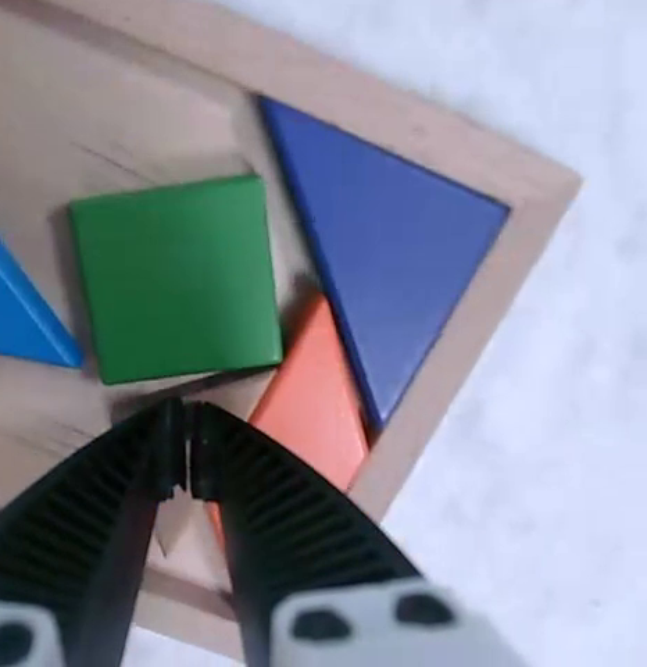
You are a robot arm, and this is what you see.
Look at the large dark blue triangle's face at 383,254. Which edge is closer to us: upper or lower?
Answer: The upper edge
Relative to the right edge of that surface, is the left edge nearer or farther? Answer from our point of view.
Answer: Nearer
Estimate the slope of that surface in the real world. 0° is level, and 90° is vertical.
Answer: 1°
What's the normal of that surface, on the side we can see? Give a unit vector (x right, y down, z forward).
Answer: (0.14, 0.28, -0.95)
